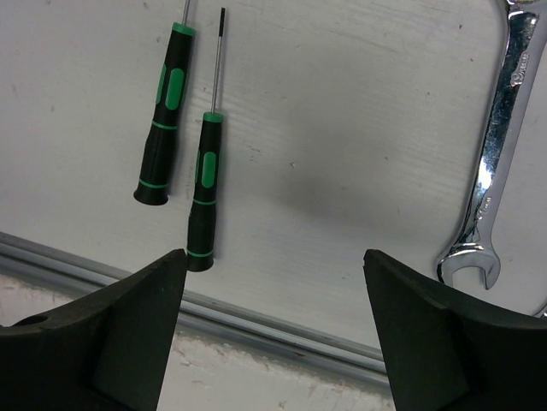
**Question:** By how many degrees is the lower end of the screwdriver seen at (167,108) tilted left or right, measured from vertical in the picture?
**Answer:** 11° left.

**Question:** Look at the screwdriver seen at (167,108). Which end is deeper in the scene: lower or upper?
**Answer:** Lower.

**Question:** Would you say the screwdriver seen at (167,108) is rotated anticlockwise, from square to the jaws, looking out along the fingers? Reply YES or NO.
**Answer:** NO

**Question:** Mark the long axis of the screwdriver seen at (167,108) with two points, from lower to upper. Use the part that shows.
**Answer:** (149,204) and (189,0)

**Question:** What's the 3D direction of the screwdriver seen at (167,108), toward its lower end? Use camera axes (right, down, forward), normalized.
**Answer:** (-0.31, 0.86, 0.40)

